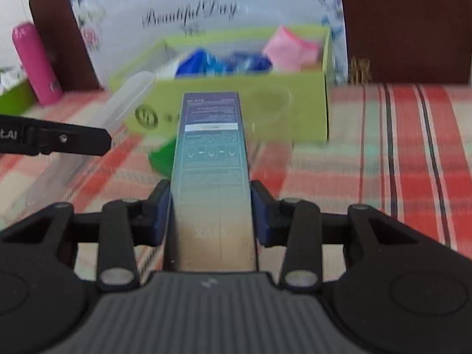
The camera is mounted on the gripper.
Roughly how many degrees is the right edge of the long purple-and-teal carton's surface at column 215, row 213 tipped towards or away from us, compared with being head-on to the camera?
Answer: Towards by 4 degrees.
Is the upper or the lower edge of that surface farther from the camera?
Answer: Upper.
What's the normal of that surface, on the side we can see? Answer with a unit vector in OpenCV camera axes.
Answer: [-0.02, -0.68, -0.74]
